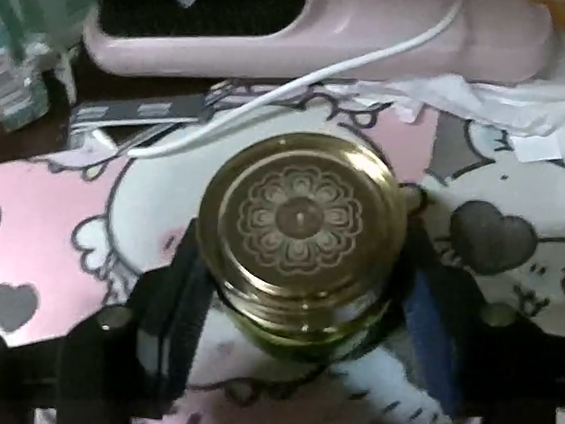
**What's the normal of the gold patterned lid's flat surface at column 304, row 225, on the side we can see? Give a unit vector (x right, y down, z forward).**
x=-0.14, y=-0.40, z=-0.90

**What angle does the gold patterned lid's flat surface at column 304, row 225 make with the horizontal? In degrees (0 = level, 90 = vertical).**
6°

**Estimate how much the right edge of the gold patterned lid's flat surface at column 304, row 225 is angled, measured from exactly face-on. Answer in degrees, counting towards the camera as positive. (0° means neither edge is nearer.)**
6

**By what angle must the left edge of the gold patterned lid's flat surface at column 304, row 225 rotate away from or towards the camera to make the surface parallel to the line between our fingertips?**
Turn it 6° towards the camera

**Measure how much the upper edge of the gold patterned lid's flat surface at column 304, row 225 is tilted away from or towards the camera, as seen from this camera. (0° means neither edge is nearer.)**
22° away

